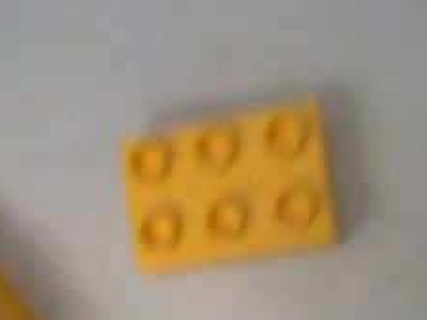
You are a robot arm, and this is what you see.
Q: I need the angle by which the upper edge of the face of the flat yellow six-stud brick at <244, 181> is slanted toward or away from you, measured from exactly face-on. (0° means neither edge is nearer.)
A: away by 12°
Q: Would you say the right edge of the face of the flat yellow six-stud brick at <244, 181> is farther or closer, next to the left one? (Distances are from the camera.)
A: closer
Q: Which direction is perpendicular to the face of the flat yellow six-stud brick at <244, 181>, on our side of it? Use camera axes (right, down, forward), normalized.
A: [-0.25, -0.23, -0.94]
